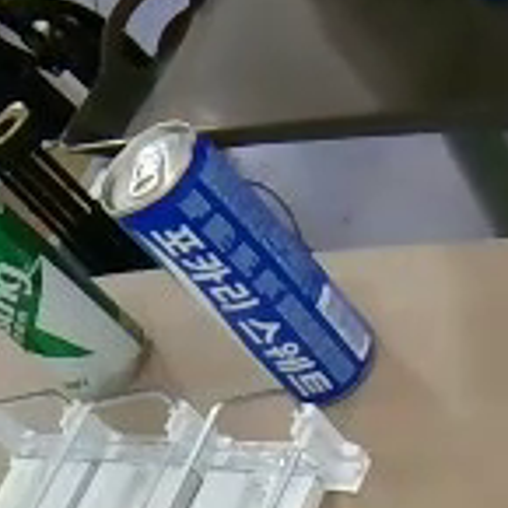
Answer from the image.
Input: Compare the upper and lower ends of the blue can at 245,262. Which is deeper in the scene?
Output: Lower.
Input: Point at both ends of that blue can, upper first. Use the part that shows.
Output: 130,142 and 355,387
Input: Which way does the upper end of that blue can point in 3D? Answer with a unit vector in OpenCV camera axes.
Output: (-0.60, -0.65, -0.47)
